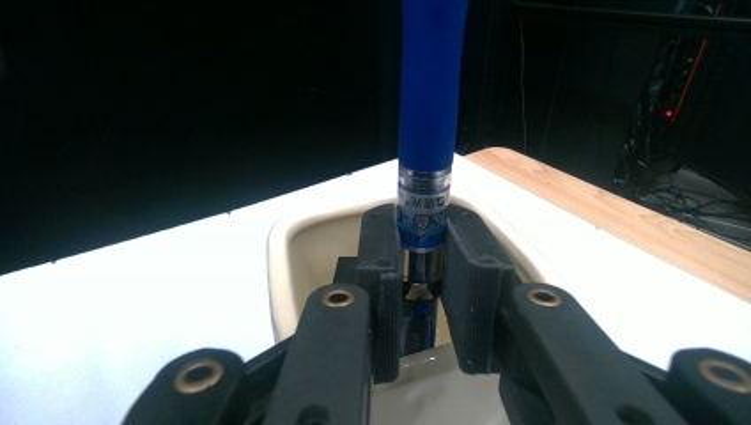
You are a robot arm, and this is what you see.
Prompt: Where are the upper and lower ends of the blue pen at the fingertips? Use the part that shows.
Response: (x=434, y=0) and (x=418, y=354)

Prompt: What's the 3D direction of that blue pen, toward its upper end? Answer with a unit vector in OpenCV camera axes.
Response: (-0.03, -0.84, -0.55)

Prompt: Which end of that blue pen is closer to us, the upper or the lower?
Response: The upper end.

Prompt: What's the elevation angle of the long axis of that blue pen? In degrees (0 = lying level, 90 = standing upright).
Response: 87 degrees.

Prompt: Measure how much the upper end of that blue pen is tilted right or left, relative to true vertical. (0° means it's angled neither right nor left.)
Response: Left by 1 degree.

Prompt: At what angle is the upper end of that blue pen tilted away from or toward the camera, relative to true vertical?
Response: Toward the camera by 3 degrees.

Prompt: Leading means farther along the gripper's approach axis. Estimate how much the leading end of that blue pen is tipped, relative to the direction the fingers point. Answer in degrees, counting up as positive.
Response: -75

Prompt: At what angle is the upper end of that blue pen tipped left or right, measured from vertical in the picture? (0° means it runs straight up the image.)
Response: Right by 3 degrees.

